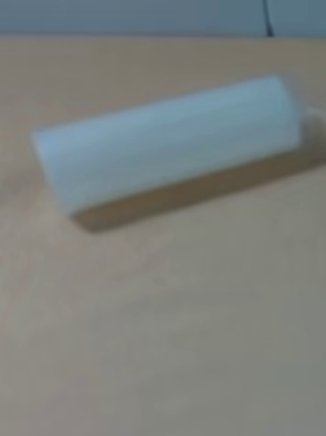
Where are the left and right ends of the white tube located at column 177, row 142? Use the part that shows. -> column 46, row 177 and column 299, row 110
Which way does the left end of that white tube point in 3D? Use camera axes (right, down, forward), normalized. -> [-0.95, 0.31, -0.06]
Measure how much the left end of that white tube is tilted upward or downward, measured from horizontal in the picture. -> 15° down.
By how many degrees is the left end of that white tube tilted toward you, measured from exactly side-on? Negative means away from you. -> 6
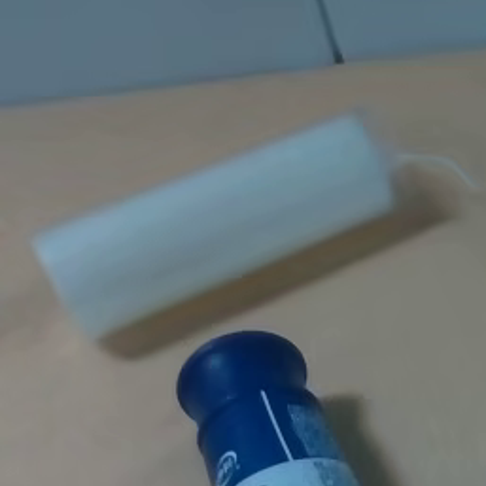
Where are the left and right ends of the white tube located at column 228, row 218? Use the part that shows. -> column 55, row 290 and column 389, row 152
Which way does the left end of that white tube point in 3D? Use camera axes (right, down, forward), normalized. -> [-0.91, 0.42, -0.05]
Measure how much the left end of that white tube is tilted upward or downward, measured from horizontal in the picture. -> 22° down.
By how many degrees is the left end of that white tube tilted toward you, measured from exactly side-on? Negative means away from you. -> 3
